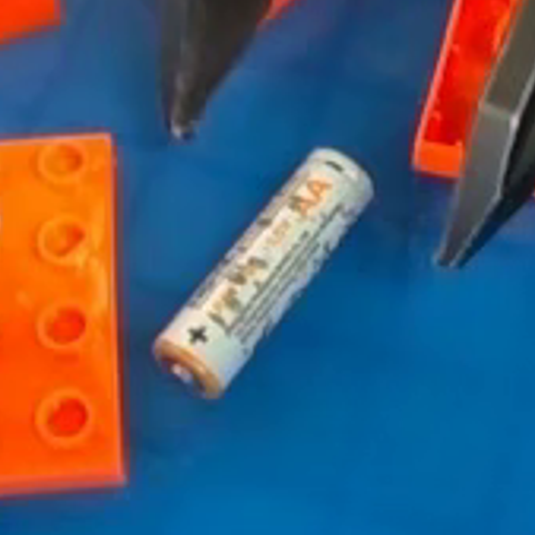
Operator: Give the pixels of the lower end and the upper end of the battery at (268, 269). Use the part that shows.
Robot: (180, 379) and (355, 161)
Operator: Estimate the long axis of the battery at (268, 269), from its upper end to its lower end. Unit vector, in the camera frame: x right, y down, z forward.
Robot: x=-0.59, y=0.72, z=-0.37
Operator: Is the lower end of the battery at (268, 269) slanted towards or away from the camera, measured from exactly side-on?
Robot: Towards.
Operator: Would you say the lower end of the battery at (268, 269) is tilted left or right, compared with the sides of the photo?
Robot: Left.
